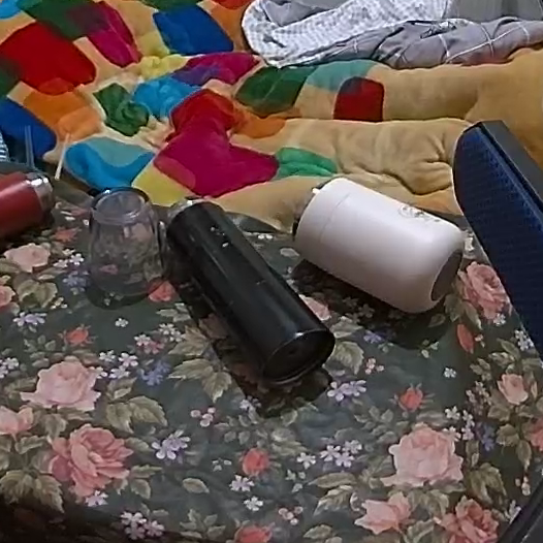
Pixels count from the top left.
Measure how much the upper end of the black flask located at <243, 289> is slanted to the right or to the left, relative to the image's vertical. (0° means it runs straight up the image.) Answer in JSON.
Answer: {"direction": "left", "degrees": 36}
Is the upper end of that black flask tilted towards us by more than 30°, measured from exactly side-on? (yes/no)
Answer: no
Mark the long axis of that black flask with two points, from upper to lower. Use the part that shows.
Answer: <180, 202> and <307, 374>
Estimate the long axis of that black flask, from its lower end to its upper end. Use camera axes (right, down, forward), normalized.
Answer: x=-0.48, y=-0.61, z=0.63
